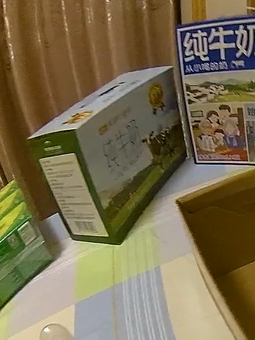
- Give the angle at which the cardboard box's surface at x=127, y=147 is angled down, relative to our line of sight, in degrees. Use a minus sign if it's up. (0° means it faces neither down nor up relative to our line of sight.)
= -3
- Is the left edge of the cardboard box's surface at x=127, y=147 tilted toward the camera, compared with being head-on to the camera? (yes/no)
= Yes.
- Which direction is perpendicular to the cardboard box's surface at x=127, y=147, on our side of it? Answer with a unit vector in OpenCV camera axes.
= [0.77, -0.01, -0.63]
